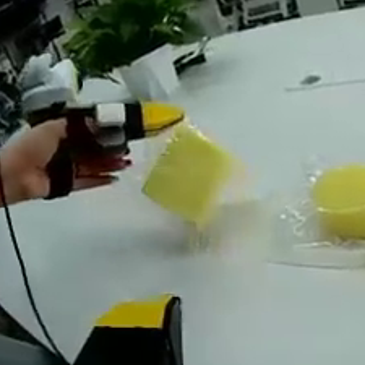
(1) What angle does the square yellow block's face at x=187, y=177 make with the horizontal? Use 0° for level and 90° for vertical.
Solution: 57 degrees
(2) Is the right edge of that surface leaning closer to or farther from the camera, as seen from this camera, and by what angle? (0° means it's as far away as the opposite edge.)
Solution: closer by 7 degrees
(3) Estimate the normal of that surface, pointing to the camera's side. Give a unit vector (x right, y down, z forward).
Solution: (-0.14, 0.00, -0.99)
